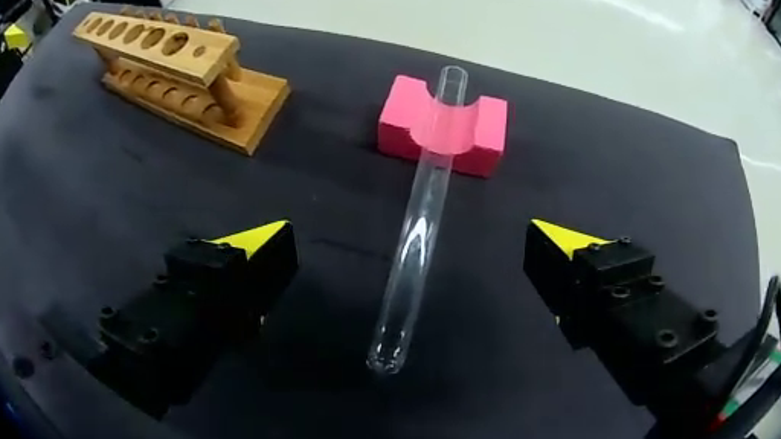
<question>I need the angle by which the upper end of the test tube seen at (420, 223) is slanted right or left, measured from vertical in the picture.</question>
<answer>12 degrees right.</answer>
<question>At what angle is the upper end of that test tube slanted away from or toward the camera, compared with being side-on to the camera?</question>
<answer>9 degrees away.</answer>
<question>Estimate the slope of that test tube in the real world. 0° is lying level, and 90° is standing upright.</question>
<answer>12 degrees.</answer>
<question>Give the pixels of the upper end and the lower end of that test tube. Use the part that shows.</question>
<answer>(452, 65) and (385, 376)</answer>
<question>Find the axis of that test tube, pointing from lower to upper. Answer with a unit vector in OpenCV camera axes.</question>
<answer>[0.23, -0.97, 0.11]</answer>
